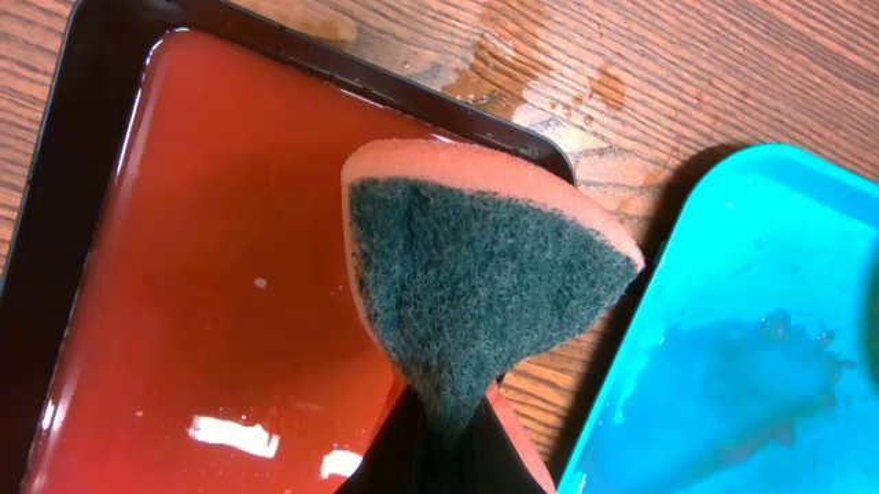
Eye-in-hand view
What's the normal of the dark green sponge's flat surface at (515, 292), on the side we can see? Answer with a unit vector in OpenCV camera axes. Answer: [0.18, 0.05, -0.98]
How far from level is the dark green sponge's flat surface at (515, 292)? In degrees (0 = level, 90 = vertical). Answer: 6 degrees
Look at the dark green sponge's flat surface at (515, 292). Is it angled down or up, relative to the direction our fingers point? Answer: Up
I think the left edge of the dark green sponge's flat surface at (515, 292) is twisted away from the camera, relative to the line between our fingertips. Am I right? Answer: No
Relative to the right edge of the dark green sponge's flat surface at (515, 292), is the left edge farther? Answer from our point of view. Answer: No
